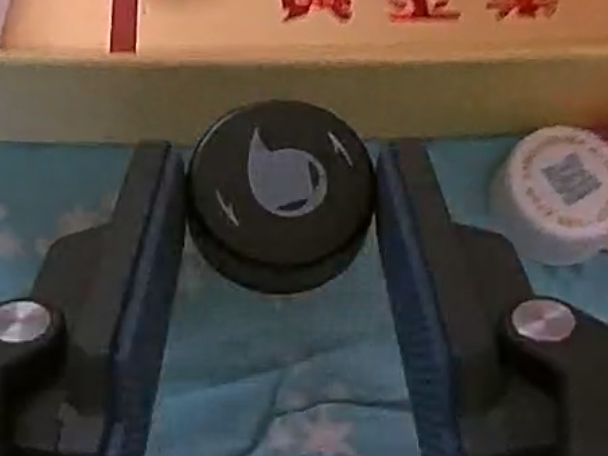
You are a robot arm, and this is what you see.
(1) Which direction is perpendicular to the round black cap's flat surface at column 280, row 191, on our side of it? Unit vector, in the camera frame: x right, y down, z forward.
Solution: (0.01, -0.28, -0.96)
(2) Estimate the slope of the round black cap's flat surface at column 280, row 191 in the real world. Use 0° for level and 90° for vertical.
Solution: 11°
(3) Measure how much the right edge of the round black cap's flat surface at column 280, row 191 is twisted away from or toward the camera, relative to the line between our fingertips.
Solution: 1° toward
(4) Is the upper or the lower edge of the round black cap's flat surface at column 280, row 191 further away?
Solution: upper
